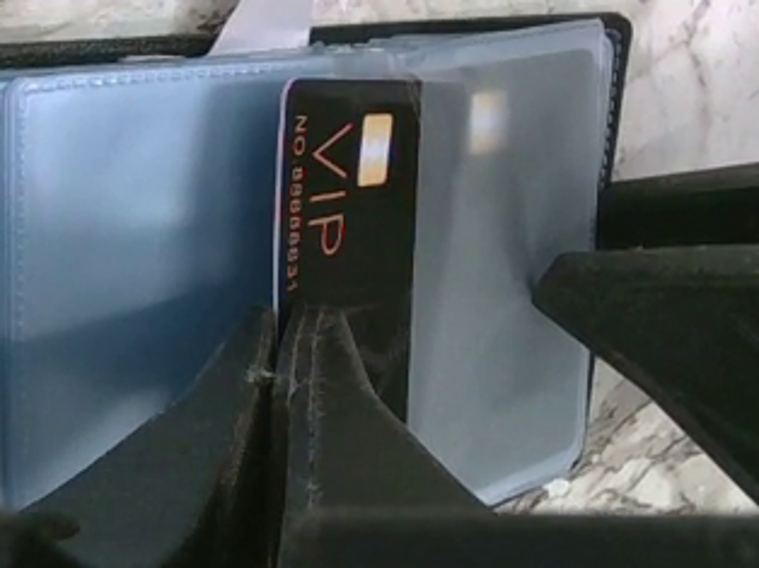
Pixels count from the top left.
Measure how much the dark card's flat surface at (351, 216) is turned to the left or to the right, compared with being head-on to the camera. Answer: 46° right
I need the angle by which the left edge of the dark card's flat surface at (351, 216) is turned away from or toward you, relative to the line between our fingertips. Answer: 43° toward
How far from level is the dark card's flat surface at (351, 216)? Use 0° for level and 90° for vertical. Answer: 5°
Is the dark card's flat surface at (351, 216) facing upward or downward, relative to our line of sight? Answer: down
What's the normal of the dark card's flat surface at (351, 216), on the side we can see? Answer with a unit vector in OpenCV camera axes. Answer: (0.72, 0.25, -0.65)
